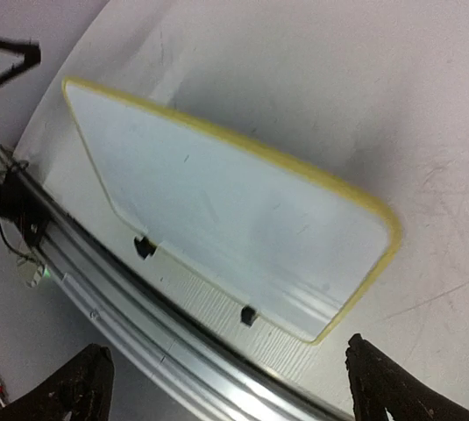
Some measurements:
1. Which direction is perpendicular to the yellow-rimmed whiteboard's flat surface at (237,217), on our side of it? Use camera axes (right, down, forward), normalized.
(-0.58, 0.64, -0.50)
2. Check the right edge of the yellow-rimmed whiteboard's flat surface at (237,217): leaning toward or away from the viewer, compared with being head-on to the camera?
toward
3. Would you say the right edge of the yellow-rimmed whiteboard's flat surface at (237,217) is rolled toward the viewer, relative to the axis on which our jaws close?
yes
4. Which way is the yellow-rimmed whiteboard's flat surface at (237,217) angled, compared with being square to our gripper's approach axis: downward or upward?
down
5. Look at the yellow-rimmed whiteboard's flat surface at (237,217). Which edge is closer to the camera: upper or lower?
upper
